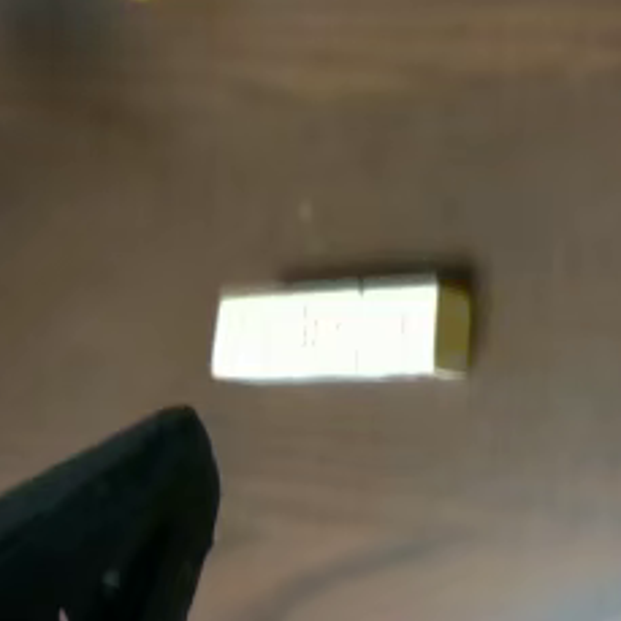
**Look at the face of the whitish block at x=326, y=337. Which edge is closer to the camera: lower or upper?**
lower

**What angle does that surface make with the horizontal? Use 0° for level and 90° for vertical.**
1 degree

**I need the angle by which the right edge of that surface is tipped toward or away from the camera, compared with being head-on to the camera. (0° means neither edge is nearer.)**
toward by 34 degrees

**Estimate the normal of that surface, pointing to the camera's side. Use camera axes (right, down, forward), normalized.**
x=-0.56, y=-0.17, z=-0.81

